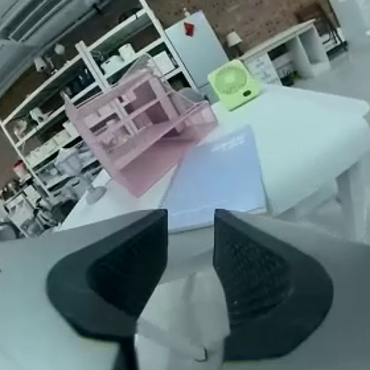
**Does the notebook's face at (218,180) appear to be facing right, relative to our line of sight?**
no

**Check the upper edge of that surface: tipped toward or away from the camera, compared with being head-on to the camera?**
away

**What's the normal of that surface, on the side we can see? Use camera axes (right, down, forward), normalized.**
[-0.51, -0.72, -0.47]

